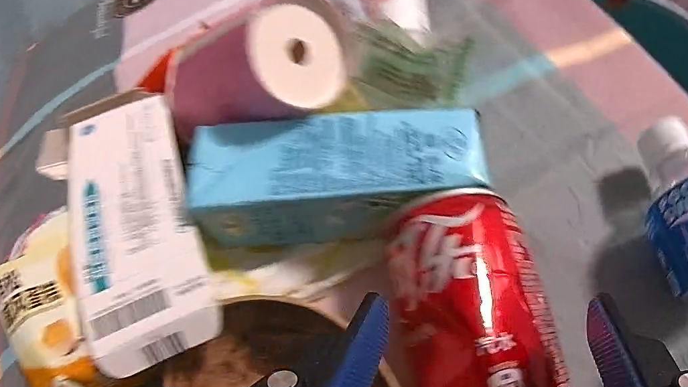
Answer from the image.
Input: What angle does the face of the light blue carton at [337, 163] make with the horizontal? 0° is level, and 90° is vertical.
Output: 6 degrees
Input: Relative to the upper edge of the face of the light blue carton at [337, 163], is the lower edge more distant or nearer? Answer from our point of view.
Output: Nearer
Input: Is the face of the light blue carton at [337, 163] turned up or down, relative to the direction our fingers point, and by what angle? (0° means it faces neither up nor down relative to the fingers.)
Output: Up by 39 degrees
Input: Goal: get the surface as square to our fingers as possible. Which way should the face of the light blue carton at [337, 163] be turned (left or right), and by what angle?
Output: Turn it left by 14 degrees
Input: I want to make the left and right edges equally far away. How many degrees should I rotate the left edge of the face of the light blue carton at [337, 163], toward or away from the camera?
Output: Turn it toward the camera by 7 degrees
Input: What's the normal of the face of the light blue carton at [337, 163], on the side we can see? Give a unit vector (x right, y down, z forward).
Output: x=-0.10, y=-0.41, z=-0.91
